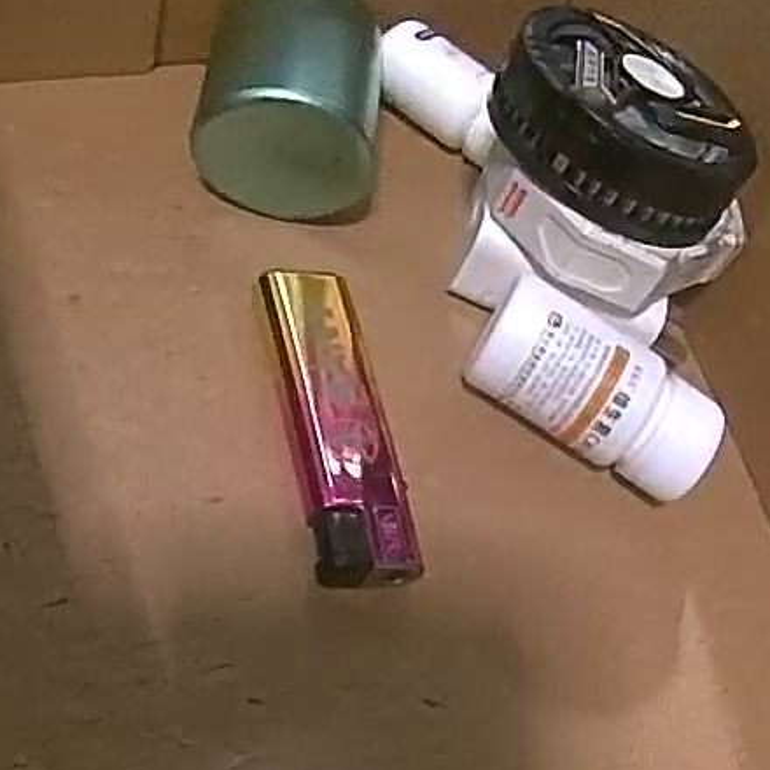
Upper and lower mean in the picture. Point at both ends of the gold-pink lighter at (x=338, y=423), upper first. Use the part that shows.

(x=298, y=264) and (x=371, y=585)

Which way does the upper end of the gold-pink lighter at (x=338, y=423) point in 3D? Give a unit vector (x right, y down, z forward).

(-0.18, -0.82, 0.55)

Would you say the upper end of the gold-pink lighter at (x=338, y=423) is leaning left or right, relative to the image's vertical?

left

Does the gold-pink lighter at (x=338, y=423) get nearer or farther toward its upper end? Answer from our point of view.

farther

